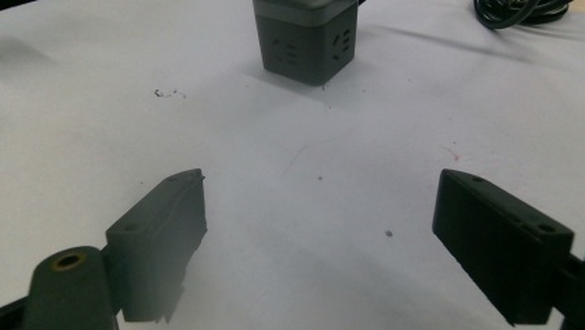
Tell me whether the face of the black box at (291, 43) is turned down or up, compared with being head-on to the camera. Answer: Down
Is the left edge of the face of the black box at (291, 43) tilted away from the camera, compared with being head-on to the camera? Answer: Yep
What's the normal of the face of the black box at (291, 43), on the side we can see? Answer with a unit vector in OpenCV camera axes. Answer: (-0.59, 0.63, -0.50)
